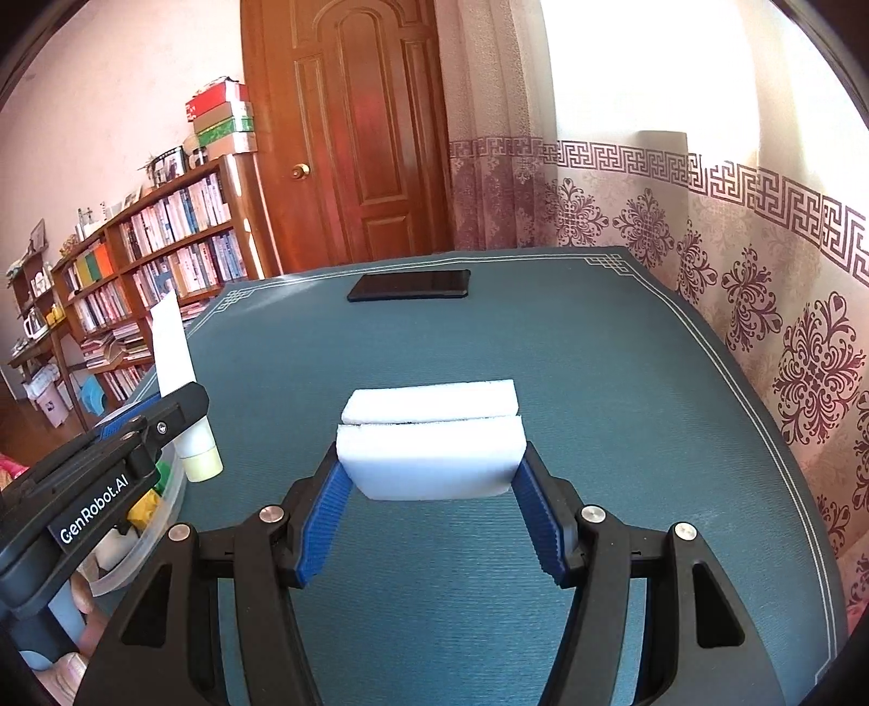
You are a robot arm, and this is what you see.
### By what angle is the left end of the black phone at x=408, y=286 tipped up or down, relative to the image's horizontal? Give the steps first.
Ends: left x=346, y=290; right x=471, y=283
Result: down by 3°

